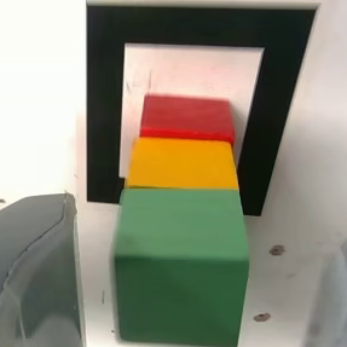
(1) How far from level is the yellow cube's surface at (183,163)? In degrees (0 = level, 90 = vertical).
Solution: 86 degrees
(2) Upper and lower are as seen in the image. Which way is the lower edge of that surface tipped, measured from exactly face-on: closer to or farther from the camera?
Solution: closer
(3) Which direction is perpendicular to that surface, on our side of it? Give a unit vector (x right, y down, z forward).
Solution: [0.06, -0.90, -0.42]
